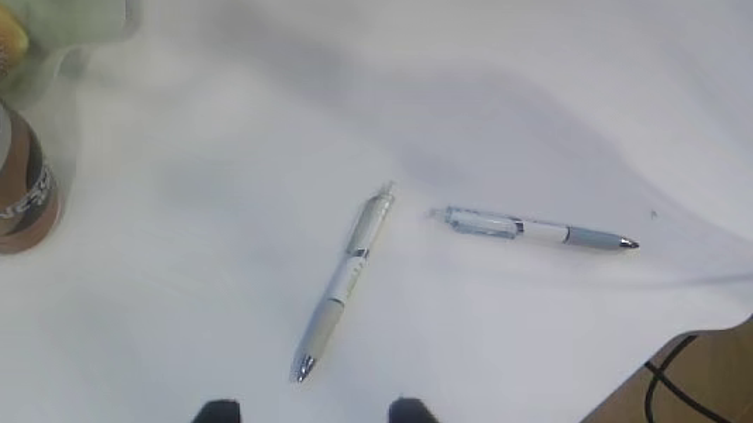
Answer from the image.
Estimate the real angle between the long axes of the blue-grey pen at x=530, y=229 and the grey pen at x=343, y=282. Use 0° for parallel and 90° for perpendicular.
70 deg
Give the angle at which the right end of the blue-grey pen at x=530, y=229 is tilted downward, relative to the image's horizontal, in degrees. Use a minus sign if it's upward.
8
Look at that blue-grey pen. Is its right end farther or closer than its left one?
Farther
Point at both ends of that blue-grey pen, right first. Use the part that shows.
x=638, y=244 and x=431, y=216
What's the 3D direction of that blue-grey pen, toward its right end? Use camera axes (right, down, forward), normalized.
[0.97, 0.14, 0.20]
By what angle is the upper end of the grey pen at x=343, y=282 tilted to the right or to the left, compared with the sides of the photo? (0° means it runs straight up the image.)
25 deg to the right
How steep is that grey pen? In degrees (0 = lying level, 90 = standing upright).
0 deg
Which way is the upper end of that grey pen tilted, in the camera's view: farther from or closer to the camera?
Farther from the camera
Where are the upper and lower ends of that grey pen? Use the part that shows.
x=389, y=183 and x=297, y=381
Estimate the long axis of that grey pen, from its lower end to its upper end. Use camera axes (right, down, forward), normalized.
[0.37, -0.81, 0.46]
